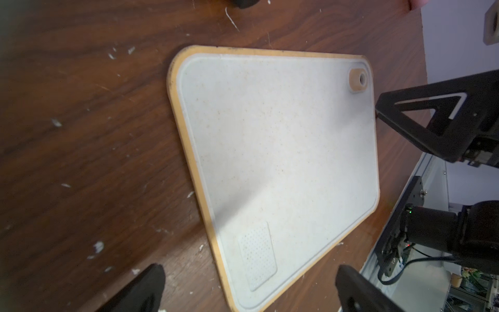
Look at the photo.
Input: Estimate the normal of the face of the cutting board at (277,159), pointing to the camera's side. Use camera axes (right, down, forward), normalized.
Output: (0.54, 0.01, -0.84)
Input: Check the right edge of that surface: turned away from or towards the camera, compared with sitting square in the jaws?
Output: Away
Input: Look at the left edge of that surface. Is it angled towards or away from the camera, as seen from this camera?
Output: Towards
